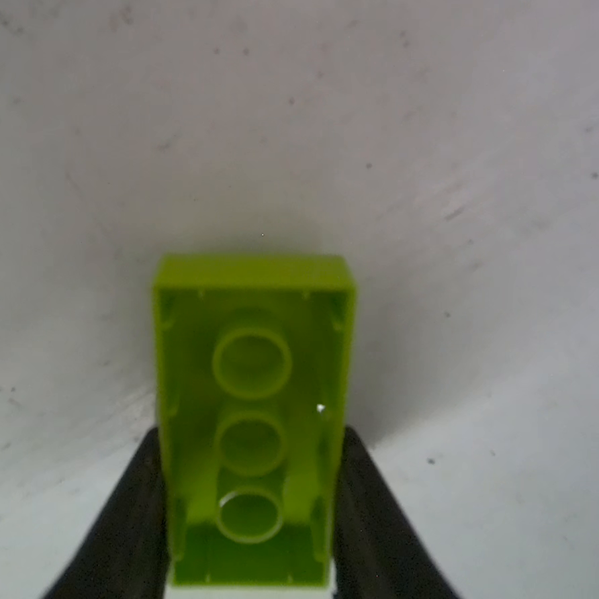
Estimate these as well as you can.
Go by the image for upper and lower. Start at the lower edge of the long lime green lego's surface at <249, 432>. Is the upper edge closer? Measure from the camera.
yes
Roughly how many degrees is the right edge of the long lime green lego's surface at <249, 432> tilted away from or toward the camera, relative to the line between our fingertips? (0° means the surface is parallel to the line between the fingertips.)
0 deg
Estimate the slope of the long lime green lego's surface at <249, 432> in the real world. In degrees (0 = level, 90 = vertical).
4 deg
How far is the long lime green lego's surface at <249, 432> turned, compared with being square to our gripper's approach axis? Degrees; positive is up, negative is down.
12
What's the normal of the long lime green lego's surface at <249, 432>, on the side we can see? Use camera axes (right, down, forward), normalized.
x=0.11, y=0.45, z=-0.89
